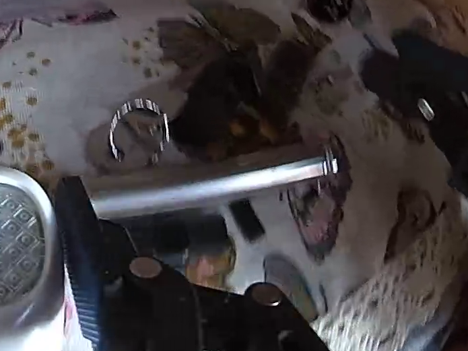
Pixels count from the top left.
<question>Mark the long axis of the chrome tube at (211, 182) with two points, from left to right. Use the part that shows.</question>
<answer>(83, 202) and (336, 152)</answer>
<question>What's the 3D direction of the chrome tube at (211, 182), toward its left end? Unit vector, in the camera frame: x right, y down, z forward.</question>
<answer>(-0.90, 0.15, -0.41)</answer>
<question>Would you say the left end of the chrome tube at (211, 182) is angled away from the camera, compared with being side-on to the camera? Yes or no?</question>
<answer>No</answer>
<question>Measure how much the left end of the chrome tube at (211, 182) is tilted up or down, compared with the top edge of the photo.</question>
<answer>Down by 11 degrees</answer>
